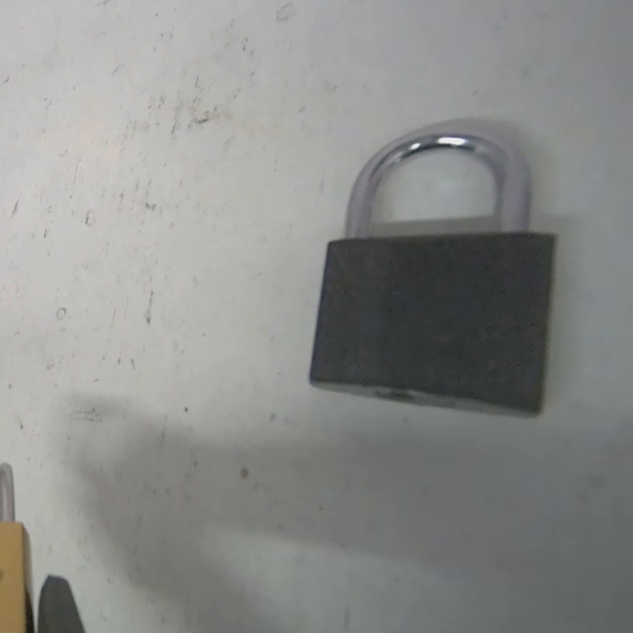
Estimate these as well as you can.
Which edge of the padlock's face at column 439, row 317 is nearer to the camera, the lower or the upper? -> lower
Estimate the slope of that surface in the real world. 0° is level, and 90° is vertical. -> 2°
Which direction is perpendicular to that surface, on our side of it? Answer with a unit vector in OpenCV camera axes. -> [-0.19, -0.28, -0.94]
